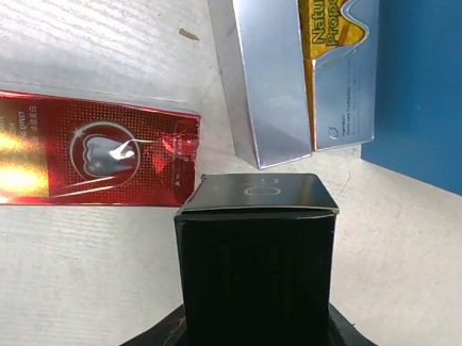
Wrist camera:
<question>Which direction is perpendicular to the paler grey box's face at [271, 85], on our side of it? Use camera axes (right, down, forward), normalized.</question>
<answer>(0.29, 0.23, -0.93)</answer>
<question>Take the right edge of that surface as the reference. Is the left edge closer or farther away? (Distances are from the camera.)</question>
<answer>closer</answer>
